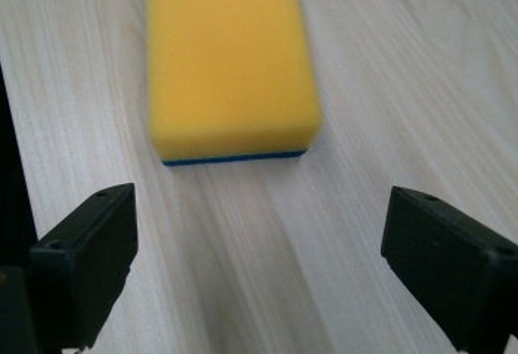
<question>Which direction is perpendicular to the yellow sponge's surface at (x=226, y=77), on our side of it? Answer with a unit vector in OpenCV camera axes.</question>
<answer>(0.11, -0.26, -0.96)</answer>
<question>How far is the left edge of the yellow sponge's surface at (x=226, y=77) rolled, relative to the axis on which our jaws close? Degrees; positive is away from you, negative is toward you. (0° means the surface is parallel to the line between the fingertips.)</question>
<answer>-1</answer>
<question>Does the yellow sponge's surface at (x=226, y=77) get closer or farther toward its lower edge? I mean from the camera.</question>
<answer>closer</answer>
